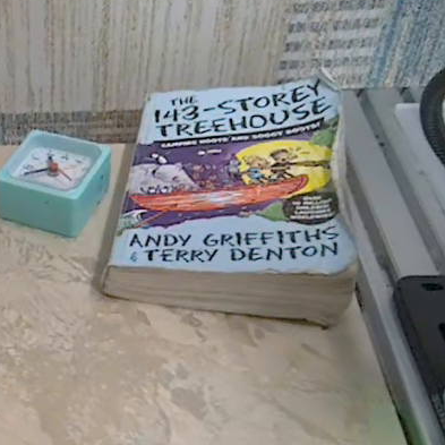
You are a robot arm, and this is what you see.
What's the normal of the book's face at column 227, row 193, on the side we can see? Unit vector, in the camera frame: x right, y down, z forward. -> (0.02, -0.81, -0.58)
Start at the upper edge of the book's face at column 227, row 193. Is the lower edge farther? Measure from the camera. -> No.
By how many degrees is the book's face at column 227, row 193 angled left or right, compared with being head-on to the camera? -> Right by 2 deg.
